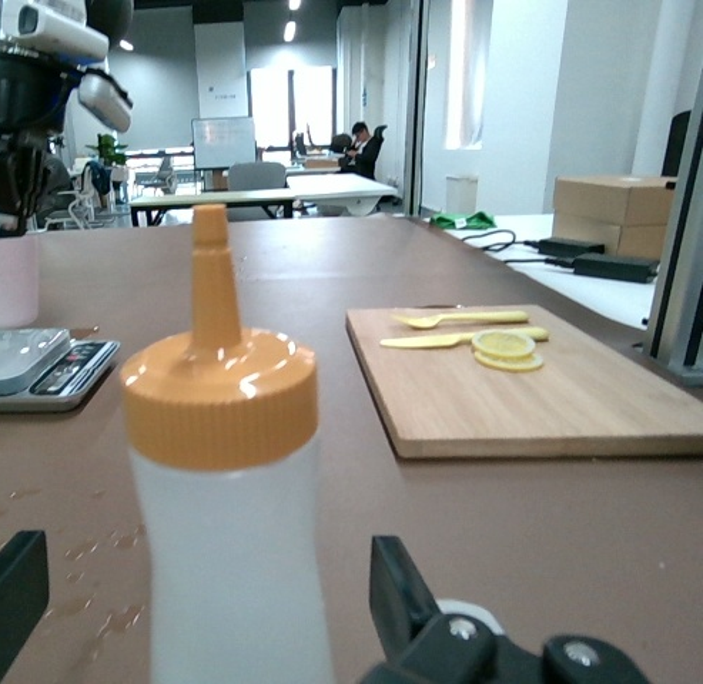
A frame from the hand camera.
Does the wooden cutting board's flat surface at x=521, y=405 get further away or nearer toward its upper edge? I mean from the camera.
Further away
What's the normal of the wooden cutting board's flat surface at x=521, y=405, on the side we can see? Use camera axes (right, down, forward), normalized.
(0.02, -0.94, -0.34)
